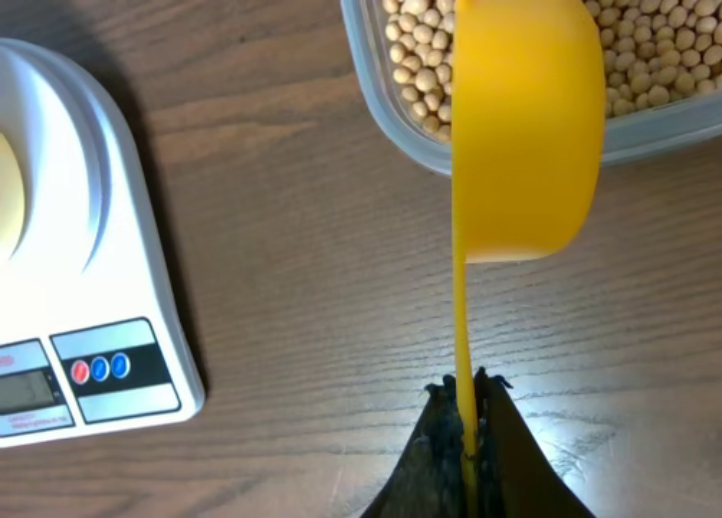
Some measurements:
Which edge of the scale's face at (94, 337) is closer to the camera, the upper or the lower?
The upper edge.
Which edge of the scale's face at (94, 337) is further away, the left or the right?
The left edge.
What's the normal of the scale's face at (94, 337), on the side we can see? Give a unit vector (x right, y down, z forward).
(-0.35, 0.19, -0.92)
